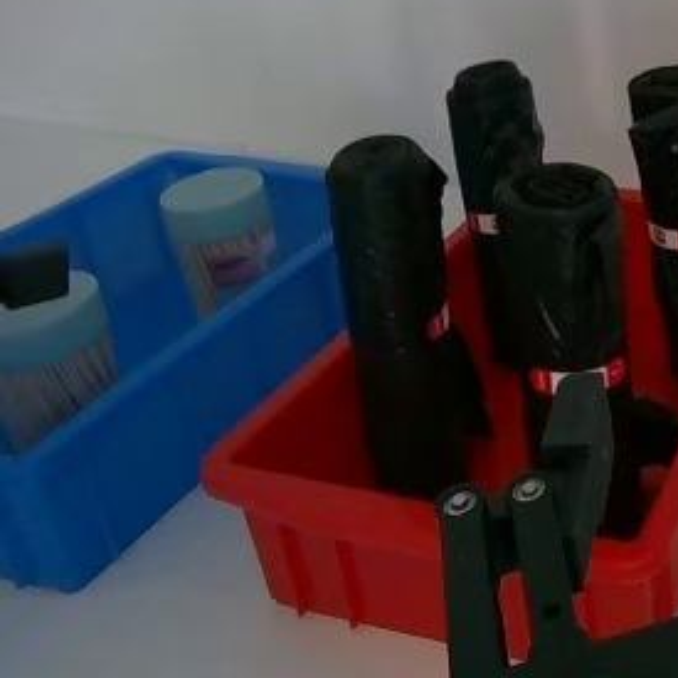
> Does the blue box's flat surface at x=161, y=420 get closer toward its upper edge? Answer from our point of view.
Yep.
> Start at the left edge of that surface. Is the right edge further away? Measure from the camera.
Yep.
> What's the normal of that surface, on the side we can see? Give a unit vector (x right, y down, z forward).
x=0.80, y=0.25, z=-0.55
